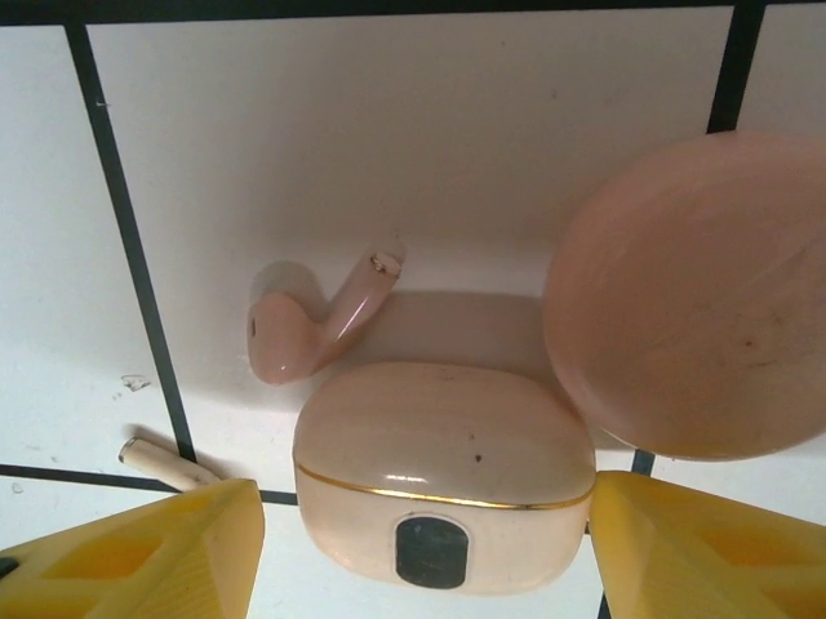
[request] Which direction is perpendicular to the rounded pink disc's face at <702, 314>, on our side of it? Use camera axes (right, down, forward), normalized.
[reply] (-0.22, 0.38, -0.90)
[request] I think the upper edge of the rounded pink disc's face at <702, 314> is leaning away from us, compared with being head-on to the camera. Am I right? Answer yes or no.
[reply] no
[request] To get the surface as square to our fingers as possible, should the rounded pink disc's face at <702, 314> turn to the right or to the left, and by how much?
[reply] turn it 12° right
